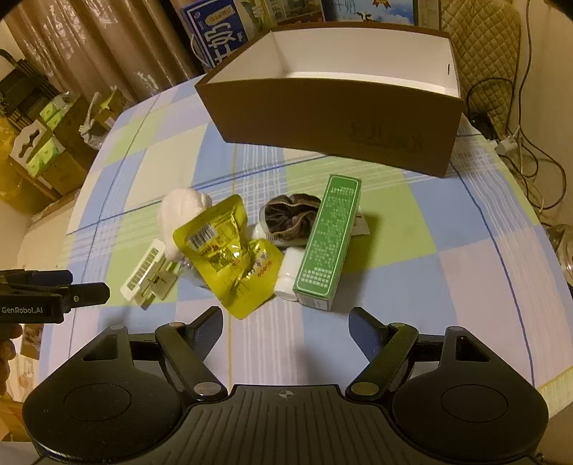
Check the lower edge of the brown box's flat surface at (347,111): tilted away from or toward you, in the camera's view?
away from me
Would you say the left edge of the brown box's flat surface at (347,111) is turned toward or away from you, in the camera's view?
away from me
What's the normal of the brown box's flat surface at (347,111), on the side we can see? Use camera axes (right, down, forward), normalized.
x=-0.40, y=0.84, z=-0.37
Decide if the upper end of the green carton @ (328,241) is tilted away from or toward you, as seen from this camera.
away from me
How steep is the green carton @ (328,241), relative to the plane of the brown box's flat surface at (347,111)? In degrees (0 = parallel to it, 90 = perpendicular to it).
85 degrees
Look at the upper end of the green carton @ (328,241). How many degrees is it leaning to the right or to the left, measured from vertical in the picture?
to the right by 16 degrees
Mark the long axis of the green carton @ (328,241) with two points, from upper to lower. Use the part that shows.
(347,176) and (308,307)
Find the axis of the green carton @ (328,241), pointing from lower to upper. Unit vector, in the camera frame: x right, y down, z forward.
x=0.32, y=-0.87, z=0.38
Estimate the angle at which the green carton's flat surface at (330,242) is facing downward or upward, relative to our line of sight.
upward by 25 degrees
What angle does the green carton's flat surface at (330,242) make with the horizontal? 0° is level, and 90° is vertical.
5 degrees
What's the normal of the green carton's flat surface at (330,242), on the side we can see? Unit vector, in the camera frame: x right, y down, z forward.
x=-0.20, y=-0.45, z=-0.87
